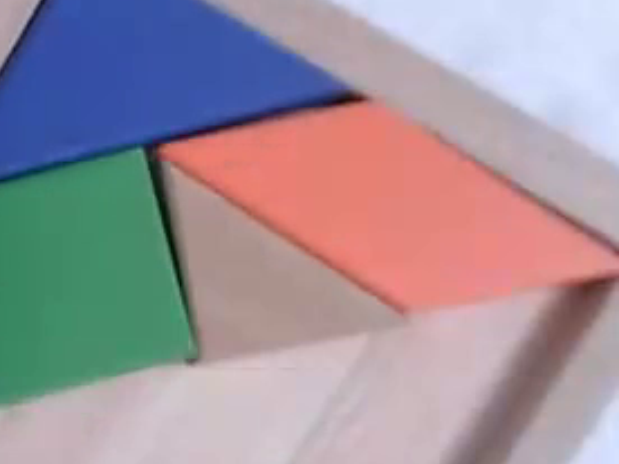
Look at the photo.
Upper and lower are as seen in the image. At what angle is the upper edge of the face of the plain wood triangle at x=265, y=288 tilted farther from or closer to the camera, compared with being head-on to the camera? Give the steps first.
Normal (right, down, forward): [0.33, 0.05, -0.94]
Result: Closer by 6 degrees
